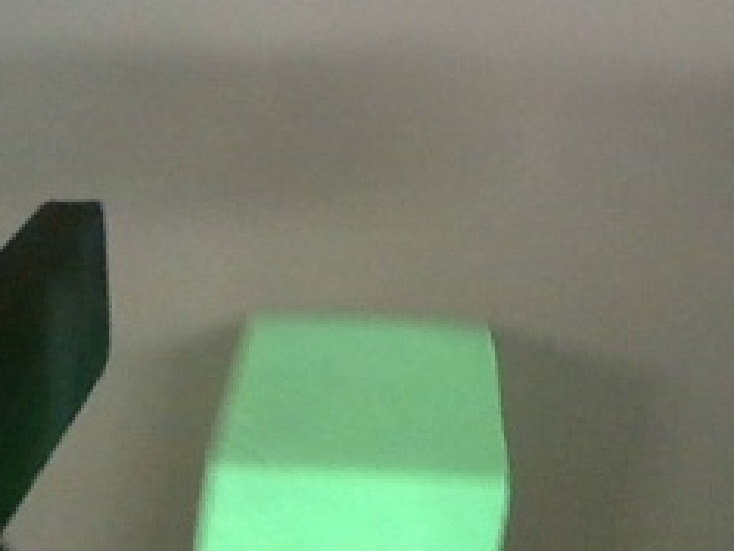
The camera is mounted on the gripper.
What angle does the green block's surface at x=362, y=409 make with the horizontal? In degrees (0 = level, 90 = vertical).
89 deg

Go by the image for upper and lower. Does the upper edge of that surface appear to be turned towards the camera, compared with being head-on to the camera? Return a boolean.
False

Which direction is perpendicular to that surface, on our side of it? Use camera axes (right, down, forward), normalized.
x=0.10, y=-0.88, z=-0.47

